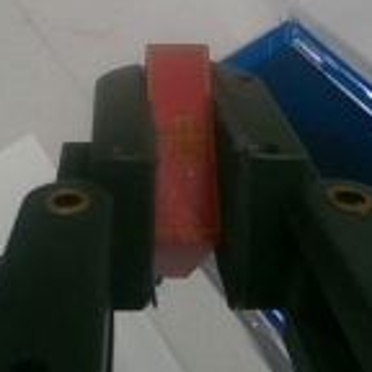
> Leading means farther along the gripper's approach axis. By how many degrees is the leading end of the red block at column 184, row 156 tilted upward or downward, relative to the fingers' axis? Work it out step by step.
Ends: upper column 177, row 43; lower column 192, row 275
Axis, lower to upper (right, down, forward): [-0.05, -0.94, 0.35]
Fingers: [-0.11, -0.48, 0.87]
Result: Upward by 41 degrees.
